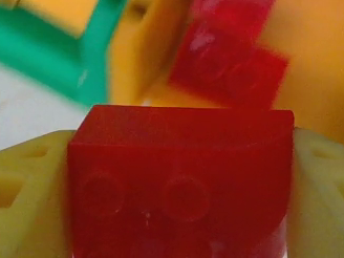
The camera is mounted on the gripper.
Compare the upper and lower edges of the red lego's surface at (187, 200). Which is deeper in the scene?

the lower edge

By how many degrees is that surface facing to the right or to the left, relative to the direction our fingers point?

0°

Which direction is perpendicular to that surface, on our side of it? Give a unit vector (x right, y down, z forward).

x=-0.02, y=0.40, z=-0.92

